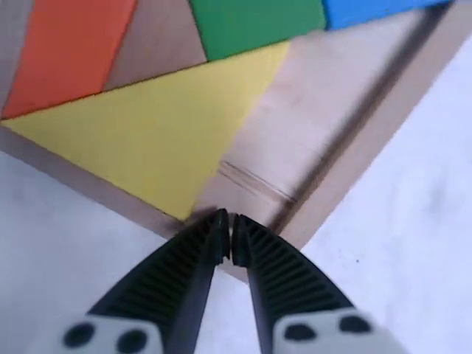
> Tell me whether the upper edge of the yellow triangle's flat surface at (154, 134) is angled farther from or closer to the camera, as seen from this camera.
closer
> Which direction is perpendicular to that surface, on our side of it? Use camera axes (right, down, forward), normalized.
[-0.02, 0.34, -0.94]
